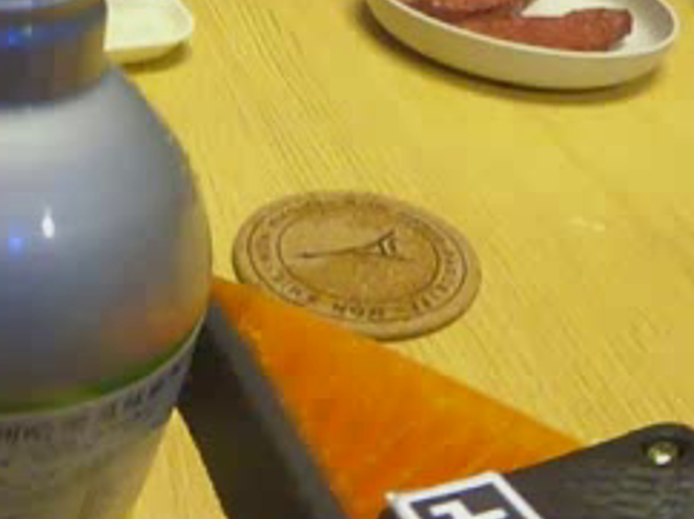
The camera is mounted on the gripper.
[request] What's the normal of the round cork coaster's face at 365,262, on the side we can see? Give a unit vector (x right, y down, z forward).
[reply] x=0.23, y=-0.71, z=-0.67
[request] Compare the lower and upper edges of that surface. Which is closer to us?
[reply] the lower edge
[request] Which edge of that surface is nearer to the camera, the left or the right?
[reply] the left edge
